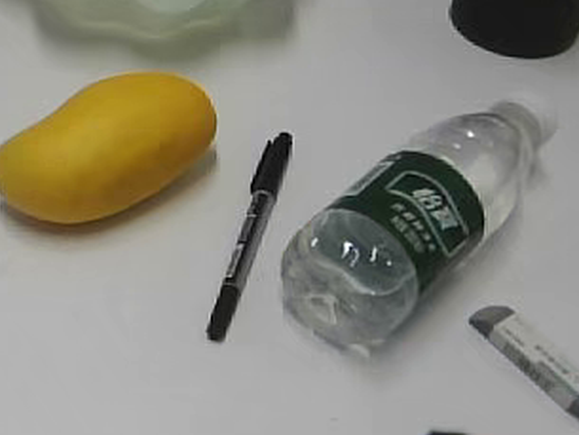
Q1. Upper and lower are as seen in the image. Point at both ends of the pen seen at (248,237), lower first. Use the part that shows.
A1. (214,340) and (283,132)

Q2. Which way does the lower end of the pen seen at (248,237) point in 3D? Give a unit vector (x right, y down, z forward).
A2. [-0.20, 0.70, -0.68]

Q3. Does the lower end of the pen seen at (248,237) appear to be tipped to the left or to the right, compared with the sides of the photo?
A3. left

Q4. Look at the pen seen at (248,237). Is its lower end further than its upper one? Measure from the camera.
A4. no

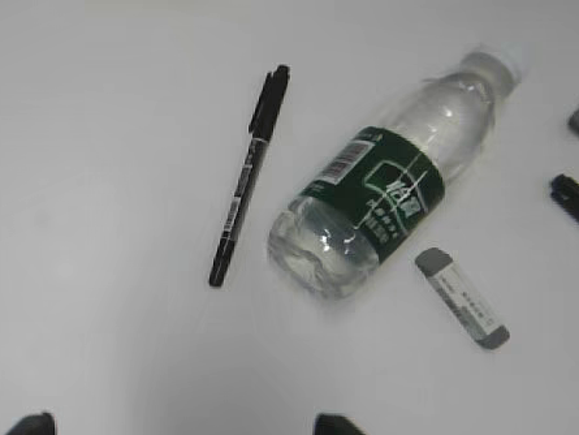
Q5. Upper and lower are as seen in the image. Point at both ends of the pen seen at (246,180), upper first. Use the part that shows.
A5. (281,65) and (214,287)

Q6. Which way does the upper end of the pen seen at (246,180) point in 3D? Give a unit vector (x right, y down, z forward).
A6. [0.26, -0.92, 0.28]

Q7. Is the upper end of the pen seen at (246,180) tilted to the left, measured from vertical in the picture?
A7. no

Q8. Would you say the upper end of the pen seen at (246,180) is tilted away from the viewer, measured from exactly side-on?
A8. yes

